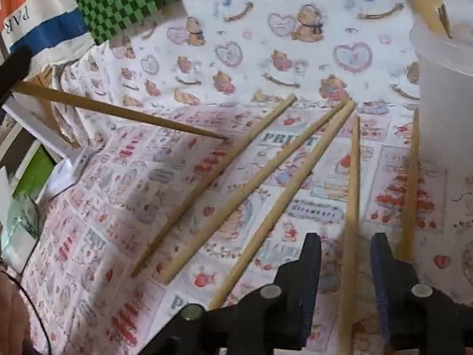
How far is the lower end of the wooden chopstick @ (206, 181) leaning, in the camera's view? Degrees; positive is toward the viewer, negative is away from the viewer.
13
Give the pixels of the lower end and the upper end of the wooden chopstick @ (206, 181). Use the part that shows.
(130, 276) and (294, 95)
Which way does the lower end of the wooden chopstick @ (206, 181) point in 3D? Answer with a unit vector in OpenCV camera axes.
(-0.66, 0.70, -0.27)
